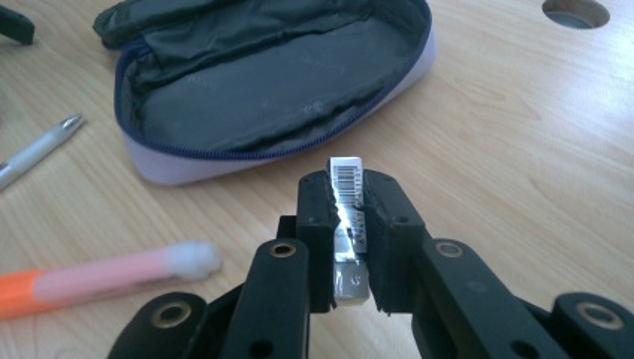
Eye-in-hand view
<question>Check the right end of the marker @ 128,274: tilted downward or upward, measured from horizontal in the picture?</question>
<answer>up</answer>
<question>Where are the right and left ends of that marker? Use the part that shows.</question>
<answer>220,254 and 0,302</answer>
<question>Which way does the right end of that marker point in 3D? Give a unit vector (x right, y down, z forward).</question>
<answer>x=0.98, y=-0.21, z=0.05</answer>
